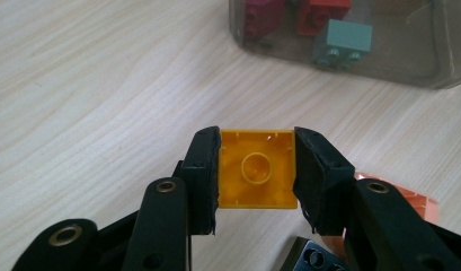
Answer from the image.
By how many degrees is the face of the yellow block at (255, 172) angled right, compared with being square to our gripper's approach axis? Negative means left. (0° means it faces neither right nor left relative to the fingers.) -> 0
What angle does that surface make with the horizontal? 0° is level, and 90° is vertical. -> 8°
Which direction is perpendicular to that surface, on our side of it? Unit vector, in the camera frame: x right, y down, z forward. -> [-0.02, -0.20, -0.98]
